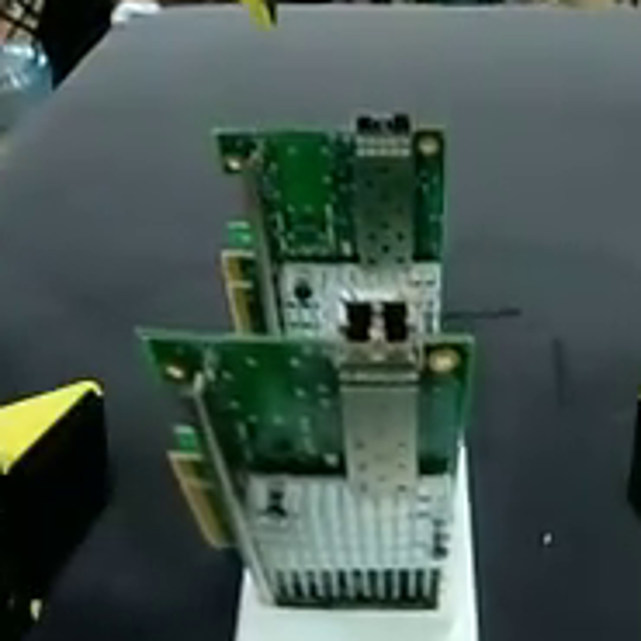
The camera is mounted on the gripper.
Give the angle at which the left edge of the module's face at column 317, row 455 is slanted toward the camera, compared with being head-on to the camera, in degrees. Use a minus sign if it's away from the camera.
-9
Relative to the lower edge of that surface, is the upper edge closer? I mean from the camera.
Yes
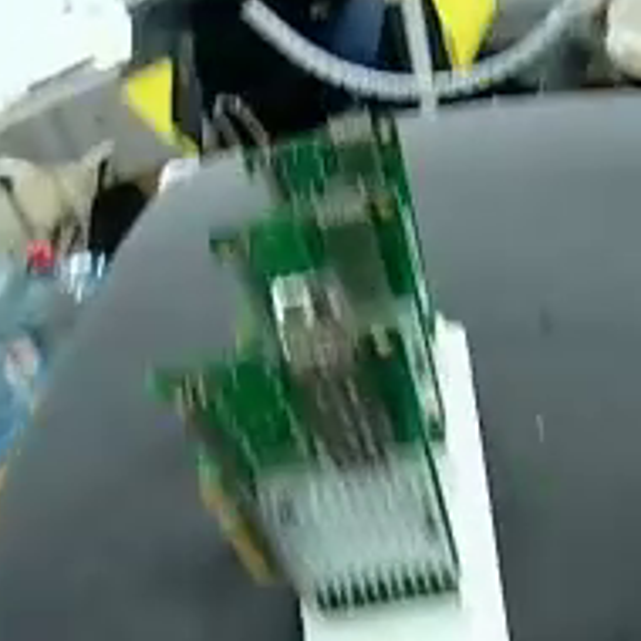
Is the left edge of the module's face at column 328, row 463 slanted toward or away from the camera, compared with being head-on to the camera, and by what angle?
Away from the camera by 1 degree
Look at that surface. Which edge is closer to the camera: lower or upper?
The upper edge
